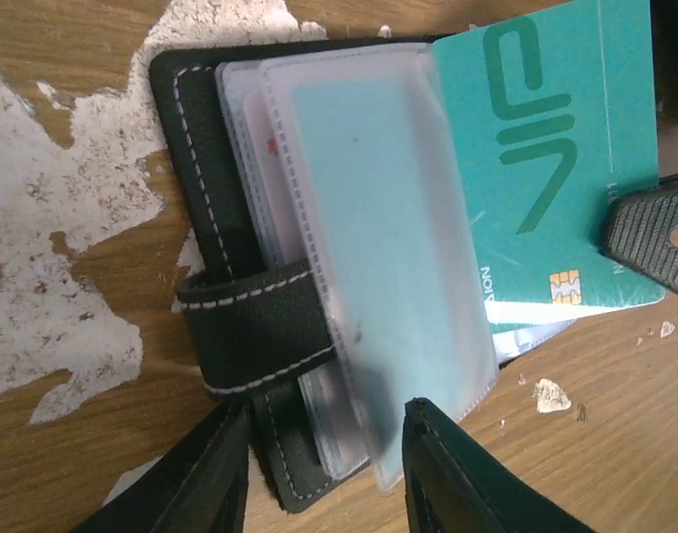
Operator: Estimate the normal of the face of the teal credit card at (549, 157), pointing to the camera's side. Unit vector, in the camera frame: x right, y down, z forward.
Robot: [0.01, 0.25, -0.97]
